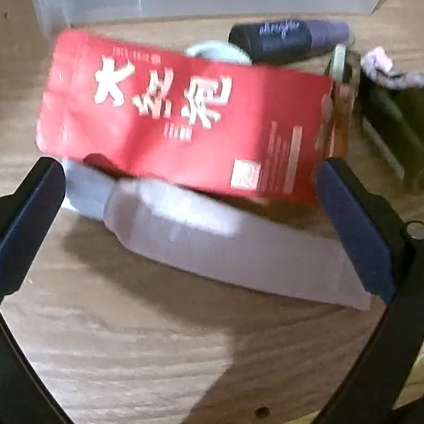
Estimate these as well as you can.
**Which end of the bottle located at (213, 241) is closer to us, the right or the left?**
the left end

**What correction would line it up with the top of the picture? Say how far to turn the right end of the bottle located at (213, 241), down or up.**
turn it up by 18°

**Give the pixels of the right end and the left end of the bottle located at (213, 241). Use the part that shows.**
(377, 281) and (57, 174)

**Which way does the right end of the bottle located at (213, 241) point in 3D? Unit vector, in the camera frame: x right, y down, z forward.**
x=0.92, y=0.35, z=0.17

